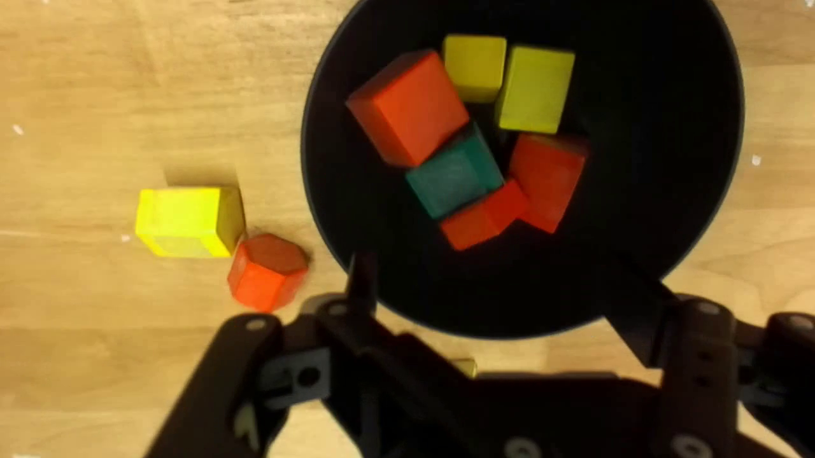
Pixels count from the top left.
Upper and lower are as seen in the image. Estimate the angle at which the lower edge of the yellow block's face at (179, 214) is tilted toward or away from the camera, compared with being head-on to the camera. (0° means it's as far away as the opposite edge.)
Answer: 13° toward the camera.
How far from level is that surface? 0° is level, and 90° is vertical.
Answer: 36°.
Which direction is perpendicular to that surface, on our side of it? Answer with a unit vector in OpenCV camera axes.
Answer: [0.01, -0.18, -0.98]
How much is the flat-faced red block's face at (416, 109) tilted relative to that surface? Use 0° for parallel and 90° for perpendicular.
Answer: 38°.
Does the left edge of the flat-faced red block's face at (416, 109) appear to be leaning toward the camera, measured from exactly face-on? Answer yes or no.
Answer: Yes.
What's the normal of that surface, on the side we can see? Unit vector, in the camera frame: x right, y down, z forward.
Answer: [0.42, 0.30, -0.86]
